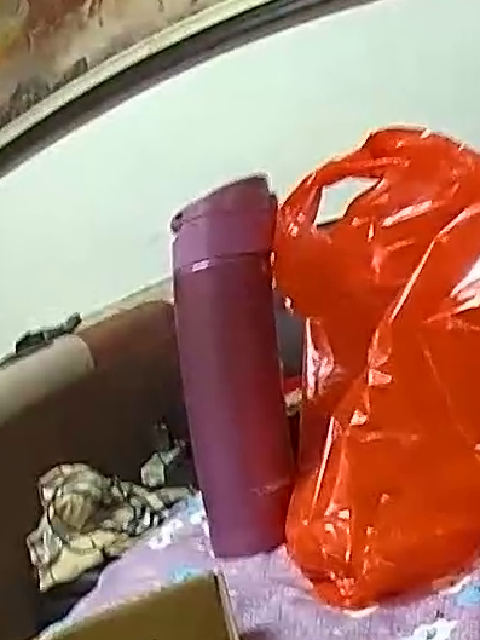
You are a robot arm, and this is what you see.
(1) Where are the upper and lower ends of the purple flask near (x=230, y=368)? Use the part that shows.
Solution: (x=215, y=183) and (x=264, y=551)
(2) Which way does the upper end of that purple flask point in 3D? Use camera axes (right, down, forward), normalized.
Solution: [-0.17, -0.98, 0.06]
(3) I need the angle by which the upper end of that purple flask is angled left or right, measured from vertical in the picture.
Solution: 8° left.
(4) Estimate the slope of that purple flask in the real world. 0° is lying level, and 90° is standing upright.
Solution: 80°.
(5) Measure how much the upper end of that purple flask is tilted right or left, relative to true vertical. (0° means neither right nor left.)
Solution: 7° right.
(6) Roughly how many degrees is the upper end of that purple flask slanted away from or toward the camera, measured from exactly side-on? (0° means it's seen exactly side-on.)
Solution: 0°.
